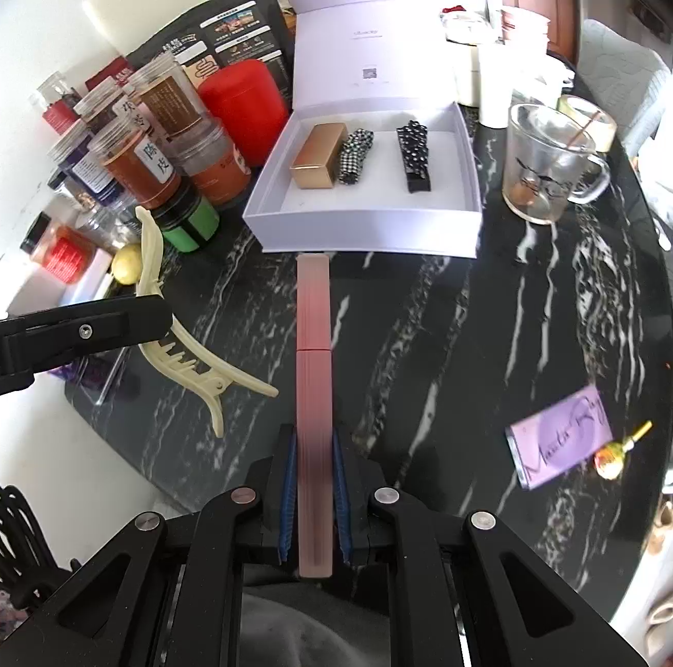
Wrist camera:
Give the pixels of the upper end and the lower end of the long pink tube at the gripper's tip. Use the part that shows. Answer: <311, 254> and <318, 577>
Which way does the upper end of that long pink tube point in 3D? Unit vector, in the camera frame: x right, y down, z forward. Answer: (-0.03, -0.98, 0.19)
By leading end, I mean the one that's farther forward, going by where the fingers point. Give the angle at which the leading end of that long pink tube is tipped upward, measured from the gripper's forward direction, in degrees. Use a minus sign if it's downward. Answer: 67
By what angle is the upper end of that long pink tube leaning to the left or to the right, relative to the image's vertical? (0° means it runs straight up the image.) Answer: 1° to the left
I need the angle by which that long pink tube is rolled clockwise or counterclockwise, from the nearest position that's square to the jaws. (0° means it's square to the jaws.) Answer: 2° counterclockwise
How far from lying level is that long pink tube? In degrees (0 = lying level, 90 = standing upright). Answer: 12°
